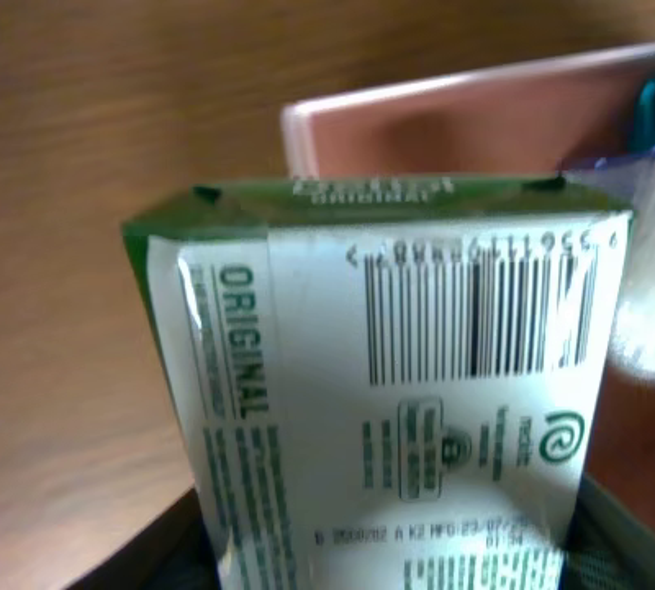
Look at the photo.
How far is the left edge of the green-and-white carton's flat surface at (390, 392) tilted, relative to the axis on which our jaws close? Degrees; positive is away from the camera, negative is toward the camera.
-4

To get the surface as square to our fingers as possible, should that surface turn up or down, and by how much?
Turn it 1 degree down

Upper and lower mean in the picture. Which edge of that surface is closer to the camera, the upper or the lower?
Upper

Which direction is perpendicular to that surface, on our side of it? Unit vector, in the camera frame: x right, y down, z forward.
[-0.05, 0.42, -0.90]

